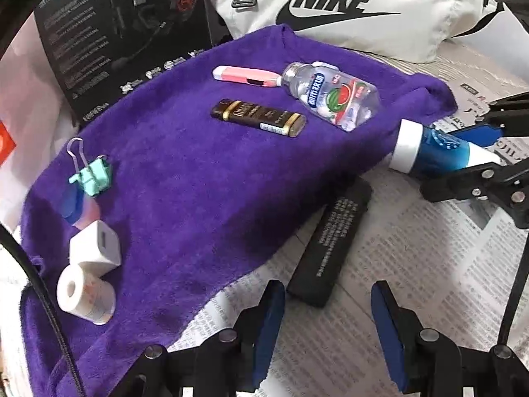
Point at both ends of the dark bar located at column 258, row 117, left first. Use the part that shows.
column 212, row 107 and column 304, row 129
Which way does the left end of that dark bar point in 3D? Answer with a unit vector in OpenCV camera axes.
[-0.86, -0.33, 0.39]
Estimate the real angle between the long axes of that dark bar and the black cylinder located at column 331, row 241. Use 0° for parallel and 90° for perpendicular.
88°
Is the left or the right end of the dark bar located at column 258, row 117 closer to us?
the right end
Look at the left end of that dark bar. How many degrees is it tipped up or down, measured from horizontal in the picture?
up by 13°
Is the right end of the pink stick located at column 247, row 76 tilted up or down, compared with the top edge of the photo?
down
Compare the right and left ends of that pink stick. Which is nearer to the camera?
the right end
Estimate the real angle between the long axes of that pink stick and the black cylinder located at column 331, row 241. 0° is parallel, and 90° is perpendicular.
86°
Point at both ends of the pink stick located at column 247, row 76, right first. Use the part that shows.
column 282, row 82 and column 212, row 71
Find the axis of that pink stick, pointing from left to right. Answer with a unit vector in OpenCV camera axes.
[0.88, 0.32, -0.34]
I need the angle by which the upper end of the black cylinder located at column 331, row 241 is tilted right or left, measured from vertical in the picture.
right by 26°
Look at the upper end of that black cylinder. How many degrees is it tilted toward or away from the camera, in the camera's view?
away from the camera by 23°
